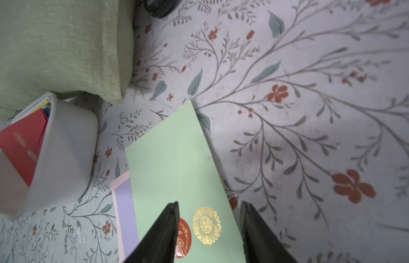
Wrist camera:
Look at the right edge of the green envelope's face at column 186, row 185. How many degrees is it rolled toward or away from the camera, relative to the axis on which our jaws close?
Toward the camera by 27 degrees
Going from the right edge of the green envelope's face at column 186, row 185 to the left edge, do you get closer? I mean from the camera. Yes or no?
No
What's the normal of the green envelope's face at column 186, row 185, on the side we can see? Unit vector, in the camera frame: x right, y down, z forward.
(-0.49, -0.22, -0.84)
